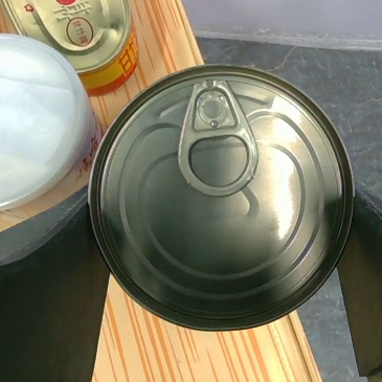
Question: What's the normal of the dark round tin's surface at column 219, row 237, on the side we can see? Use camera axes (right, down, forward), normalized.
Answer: x=-0.04, y=0.02, z=-1.00

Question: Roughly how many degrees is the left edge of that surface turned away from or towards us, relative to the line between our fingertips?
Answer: Towards us by 3 degrees

